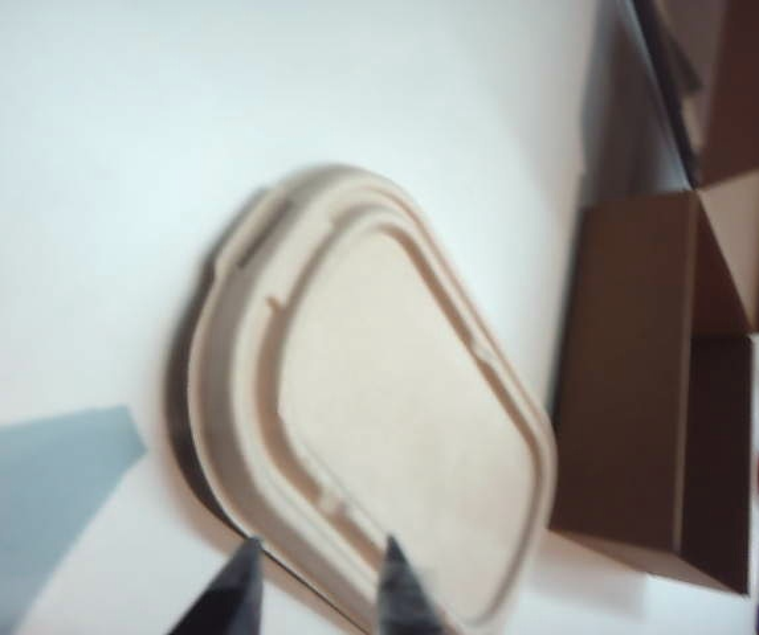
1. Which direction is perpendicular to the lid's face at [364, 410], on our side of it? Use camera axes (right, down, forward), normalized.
(0.78, -0.06, -0.62)
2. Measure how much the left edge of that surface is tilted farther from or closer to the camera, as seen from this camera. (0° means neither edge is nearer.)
50 degrees closer to the camera
